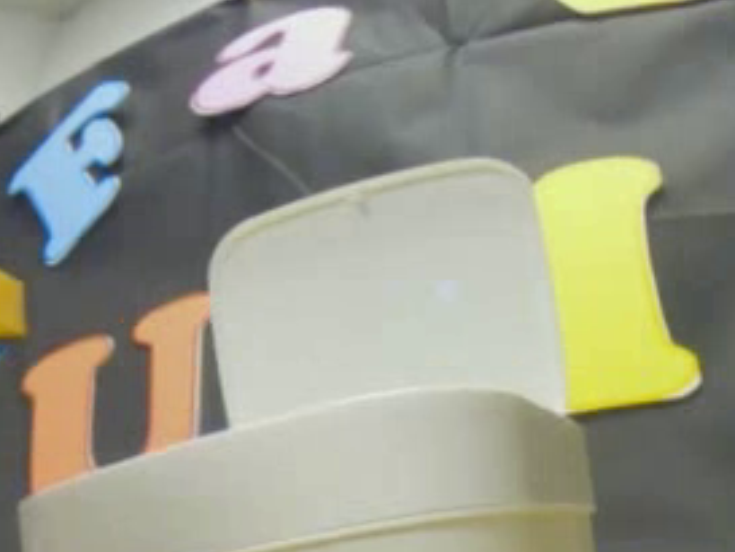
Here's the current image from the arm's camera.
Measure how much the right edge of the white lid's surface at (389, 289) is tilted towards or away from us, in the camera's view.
25 degrees towards
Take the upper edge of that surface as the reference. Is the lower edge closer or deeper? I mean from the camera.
Closer
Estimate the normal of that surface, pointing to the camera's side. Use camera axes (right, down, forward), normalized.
[-0.43, -0.28, -0.86]
